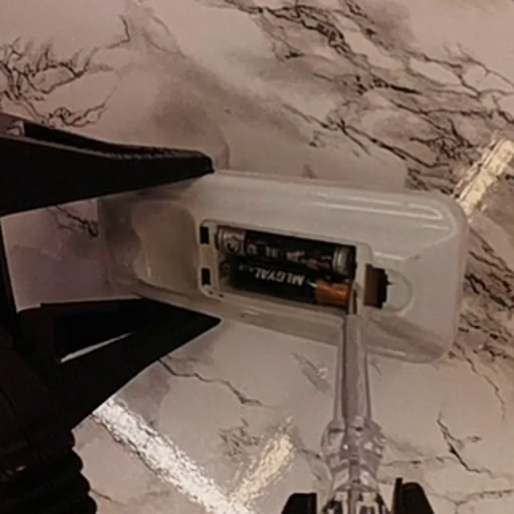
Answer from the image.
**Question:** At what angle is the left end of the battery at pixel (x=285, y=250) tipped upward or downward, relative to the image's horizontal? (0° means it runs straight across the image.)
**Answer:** 10° up

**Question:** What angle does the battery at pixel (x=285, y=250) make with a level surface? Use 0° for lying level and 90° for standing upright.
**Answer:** 15°

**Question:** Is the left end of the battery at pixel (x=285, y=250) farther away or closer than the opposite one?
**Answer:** farther away

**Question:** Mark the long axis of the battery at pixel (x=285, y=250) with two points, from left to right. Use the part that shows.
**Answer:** (x=215, y=237) and (x=356, y=263)

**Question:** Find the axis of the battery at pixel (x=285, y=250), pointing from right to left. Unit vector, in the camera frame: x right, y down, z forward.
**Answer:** x=-0.87, y=-0.17, z=0.45

